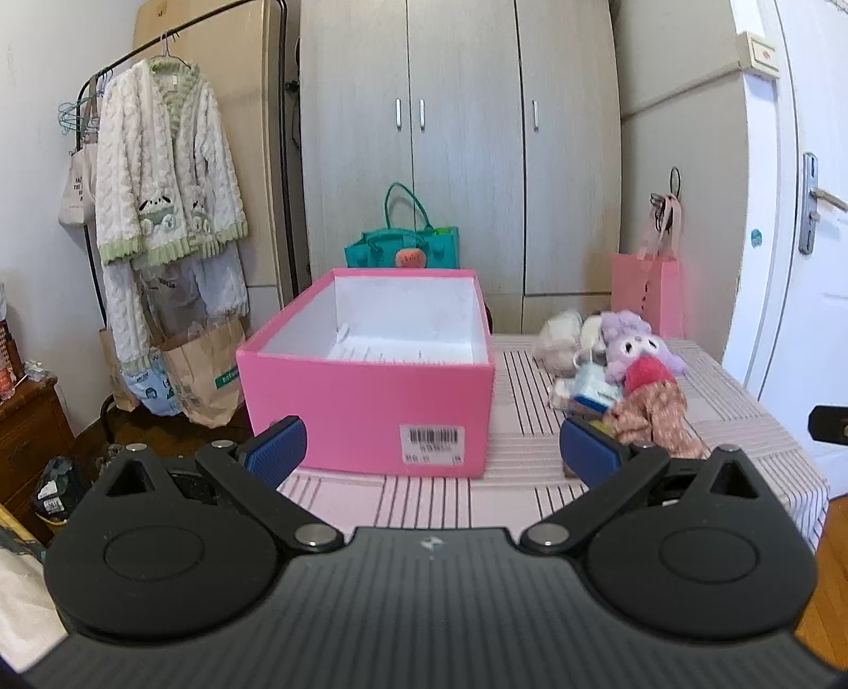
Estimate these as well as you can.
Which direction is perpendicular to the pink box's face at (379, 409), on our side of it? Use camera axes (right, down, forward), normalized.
(-0.08, 0.41, -0.91)

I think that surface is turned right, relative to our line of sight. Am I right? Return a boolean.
false

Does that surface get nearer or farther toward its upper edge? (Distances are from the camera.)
nearer

